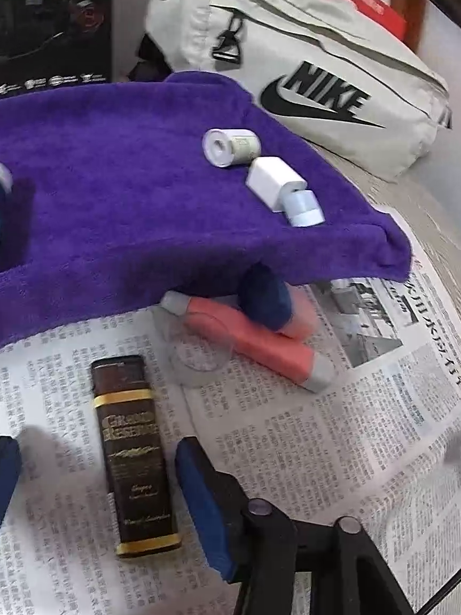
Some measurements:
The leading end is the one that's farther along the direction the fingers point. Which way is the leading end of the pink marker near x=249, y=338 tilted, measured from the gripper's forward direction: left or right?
left

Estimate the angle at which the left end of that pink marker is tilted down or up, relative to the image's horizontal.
up by 27°

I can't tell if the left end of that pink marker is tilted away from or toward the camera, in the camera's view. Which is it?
toward

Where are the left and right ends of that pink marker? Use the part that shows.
x=163, y=296 and x=331, y=383

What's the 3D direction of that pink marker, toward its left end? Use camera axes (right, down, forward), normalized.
[-0.90, -0.42, -0.07]

